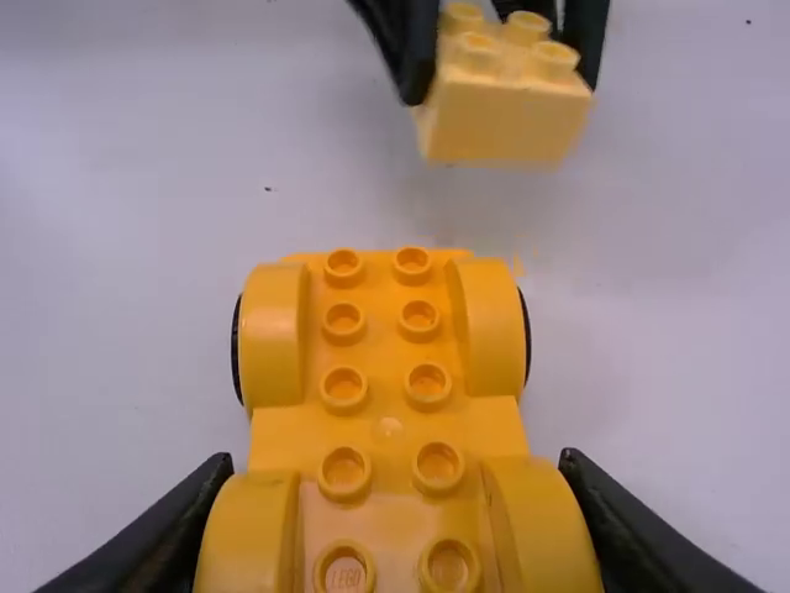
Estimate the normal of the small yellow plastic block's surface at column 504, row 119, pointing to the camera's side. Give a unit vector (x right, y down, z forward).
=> [0.10, 0.73, -0.68]
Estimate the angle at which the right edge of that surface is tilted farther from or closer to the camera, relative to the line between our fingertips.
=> 6 degrees farther from the camera
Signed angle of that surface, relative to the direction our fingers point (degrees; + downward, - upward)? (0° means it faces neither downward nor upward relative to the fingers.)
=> 22
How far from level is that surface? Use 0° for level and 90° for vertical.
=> 86 degrees
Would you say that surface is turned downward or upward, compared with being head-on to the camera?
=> Downward
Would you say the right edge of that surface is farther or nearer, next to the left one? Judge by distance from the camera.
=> Farther
